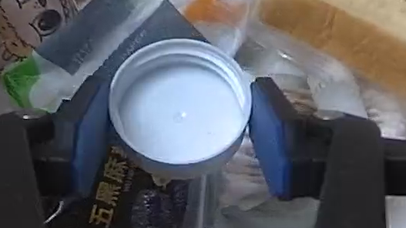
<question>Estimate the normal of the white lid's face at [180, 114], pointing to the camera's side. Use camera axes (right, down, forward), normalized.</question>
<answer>x=0.02, y=-0.52, z=-0.85</answer>
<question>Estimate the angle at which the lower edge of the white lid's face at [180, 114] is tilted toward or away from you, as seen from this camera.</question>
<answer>31° toward me</answer>
